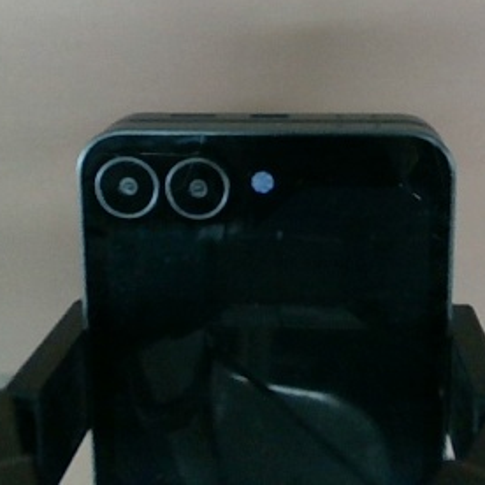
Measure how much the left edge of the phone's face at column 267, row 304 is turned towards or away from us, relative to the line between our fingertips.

0°

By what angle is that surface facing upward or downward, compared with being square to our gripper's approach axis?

2° down

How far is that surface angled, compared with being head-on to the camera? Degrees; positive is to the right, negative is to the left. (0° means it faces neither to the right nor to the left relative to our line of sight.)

-4

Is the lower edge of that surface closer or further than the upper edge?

Further

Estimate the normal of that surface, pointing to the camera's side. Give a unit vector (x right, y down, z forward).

x=-0.10, y=0.36, z=-0.93

